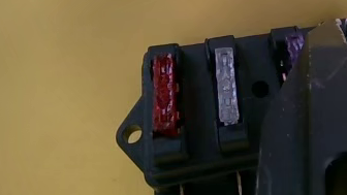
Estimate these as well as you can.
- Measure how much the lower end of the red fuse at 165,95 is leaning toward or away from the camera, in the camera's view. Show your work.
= Ends: lower 166,137; upper 164,54
Axis, upper to lower (right, down, forward): (0.06, 0.87, -0.49)
Result: Toward by 30°
